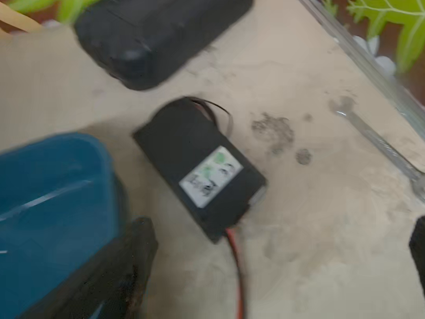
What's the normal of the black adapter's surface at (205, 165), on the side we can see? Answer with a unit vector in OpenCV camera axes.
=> (-0.16, -0.42, -0.89)
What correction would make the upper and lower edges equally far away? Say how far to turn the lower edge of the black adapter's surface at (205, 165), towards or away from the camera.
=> Turn it 24 deg away from the camera.
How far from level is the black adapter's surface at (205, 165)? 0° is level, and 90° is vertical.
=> 2 deg.
